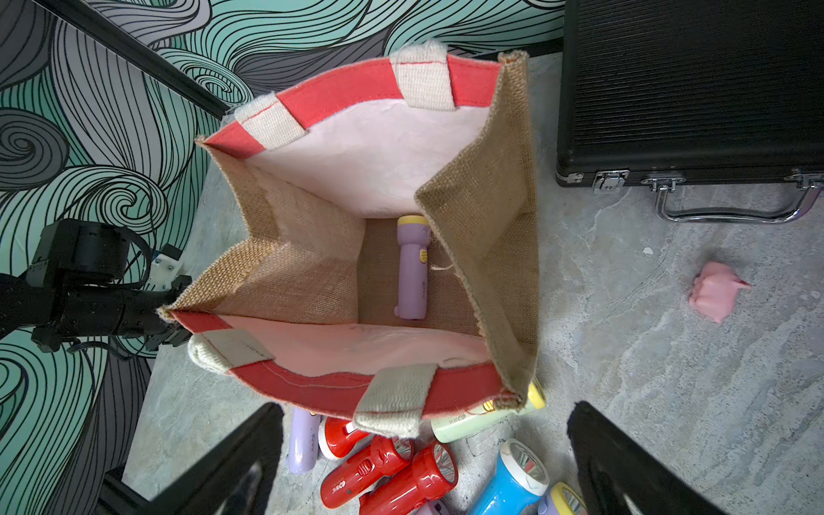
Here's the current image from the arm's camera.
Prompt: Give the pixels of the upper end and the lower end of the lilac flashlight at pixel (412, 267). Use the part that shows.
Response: (413, 215) and (412, 319)

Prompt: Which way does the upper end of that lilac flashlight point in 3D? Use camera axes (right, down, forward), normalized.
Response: x=0.01, y=-0.99, z=0.12

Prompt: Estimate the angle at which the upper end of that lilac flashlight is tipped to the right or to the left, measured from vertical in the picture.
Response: 0 deg

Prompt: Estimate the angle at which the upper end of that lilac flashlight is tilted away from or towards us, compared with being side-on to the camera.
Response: away from us by 5 deg

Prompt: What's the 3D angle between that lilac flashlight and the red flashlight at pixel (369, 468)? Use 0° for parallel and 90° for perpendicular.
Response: 56 deg

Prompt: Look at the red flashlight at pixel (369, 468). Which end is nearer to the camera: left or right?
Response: the right end

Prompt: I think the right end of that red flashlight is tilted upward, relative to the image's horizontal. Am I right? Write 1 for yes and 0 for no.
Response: 1

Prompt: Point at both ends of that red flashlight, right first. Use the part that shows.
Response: (411, 441) and (321, 498)

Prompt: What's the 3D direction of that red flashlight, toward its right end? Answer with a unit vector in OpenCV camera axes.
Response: x=0.78, y=-0.58, z=-0.22

